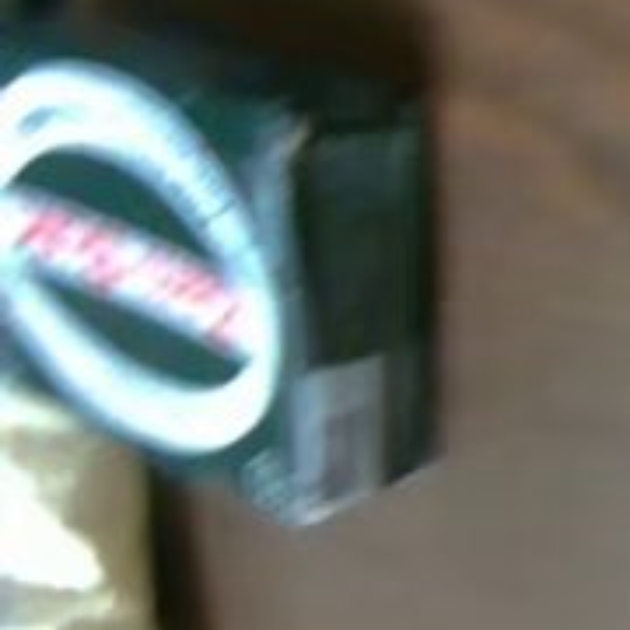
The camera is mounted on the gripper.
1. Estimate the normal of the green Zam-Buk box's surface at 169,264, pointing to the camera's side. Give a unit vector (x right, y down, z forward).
[-0.76, 0.27, -0.59]
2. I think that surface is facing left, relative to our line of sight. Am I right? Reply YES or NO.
YES
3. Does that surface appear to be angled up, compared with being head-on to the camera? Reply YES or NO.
NO
